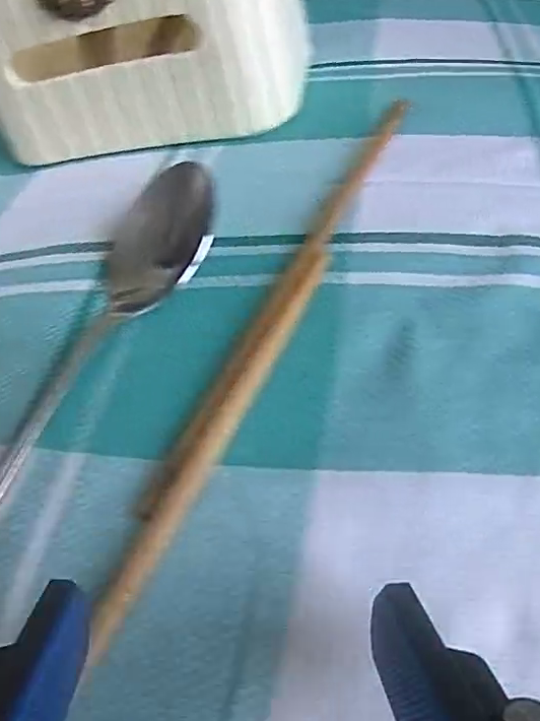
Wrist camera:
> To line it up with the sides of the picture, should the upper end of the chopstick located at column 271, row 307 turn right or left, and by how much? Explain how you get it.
Ends: upper column 405, row 100; lower column 139, row 518
Result: Turn it 32° left.
